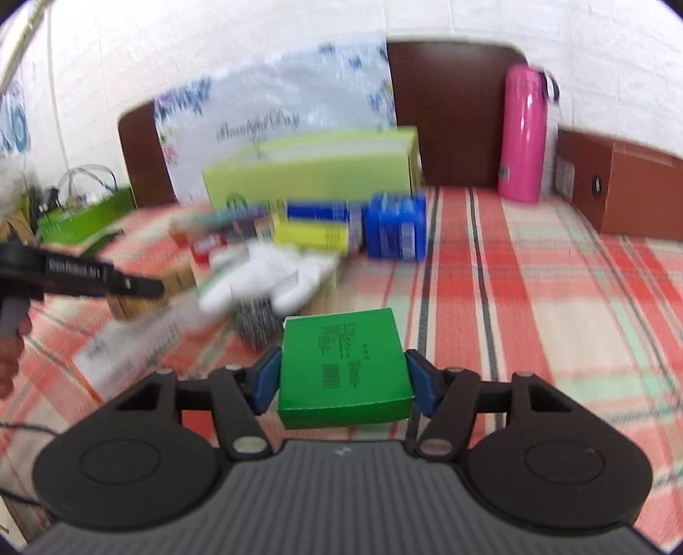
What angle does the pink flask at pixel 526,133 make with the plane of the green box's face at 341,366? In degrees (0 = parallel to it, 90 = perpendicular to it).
78°.
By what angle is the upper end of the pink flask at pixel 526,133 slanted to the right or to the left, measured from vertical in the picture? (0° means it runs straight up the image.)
7° right.
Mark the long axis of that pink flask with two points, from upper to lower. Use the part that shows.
531,65 and 515,201
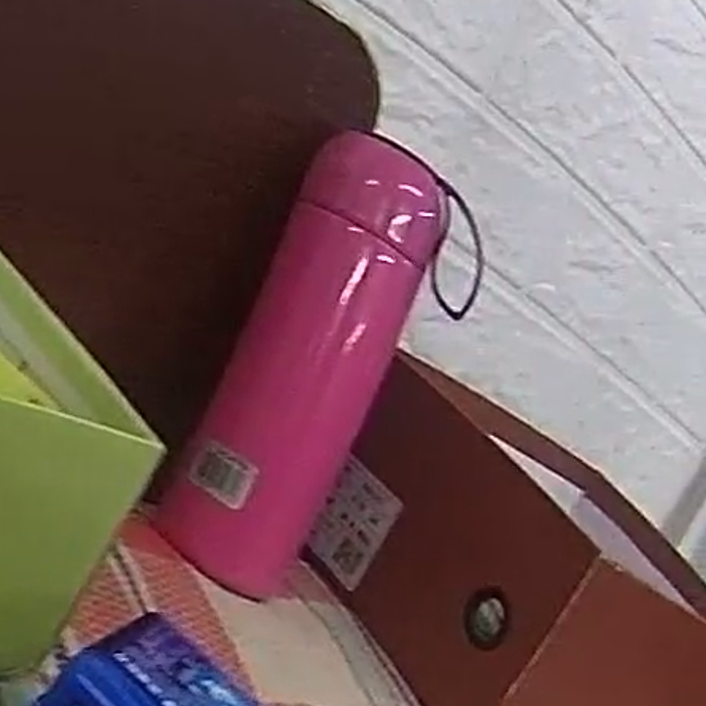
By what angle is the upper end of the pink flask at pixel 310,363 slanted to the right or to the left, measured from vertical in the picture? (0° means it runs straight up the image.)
24° right.
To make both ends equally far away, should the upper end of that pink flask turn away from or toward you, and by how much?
Turn it 3° toward me.
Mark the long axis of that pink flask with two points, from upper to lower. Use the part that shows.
398,146 and 206,575
